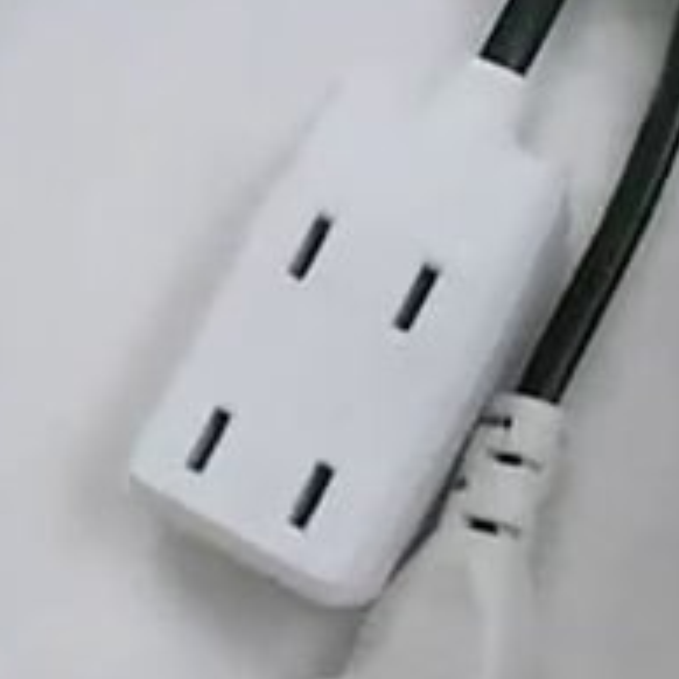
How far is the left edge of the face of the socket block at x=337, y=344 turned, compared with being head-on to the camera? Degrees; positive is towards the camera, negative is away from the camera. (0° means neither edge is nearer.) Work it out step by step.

Normal (right, down, forward): x=-0.11, y=-0.08, z=-0.99
Result: -6

